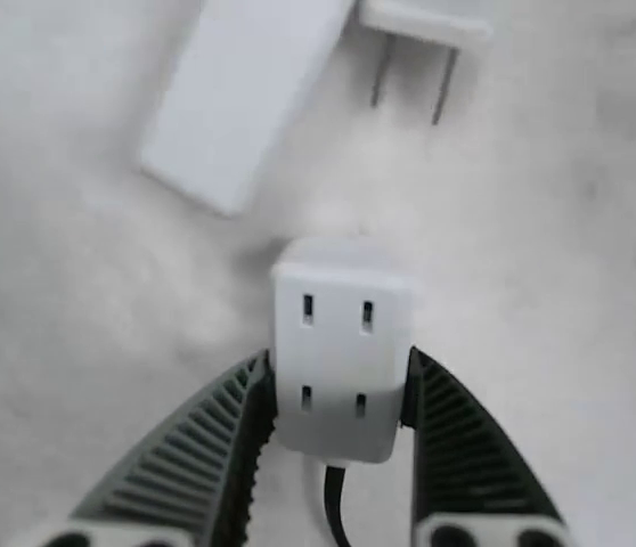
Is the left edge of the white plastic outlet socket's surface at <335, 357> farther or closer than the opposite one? farther
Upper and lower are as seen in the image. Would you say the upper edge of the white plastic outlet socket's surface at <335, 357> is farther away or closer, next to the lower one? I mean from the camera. closer
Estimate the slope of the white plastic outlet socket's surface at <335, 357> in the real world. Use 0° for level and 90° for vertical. 15°
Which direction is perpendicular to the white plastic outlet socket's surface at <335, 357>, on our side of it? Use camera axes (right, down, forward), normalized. (-0.23, 0.37, -0.90)
